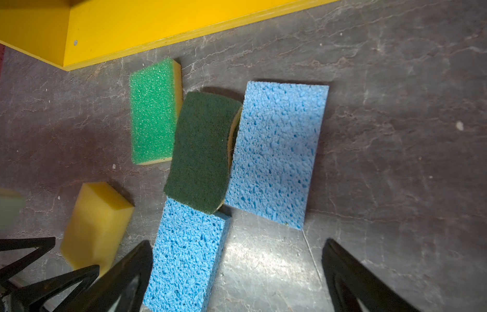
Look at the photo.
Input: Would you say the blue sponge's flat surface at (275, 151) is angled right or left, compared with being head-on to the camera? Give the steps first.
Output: Normal (right, down, forward): (-0.32, -0.08, -0.95)
Result: Left.
